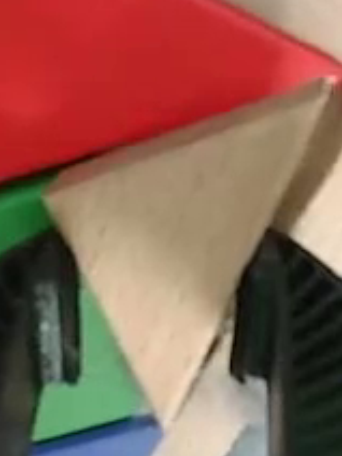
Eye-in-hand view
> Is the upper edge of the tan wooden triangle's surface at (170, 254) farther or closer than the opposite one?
closer
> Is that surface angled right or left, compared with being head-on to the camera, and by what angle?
left by 2°
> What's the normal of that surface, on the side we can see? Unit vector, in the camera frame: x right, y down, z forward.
x=-0.03, y=0.51, z=-0.86
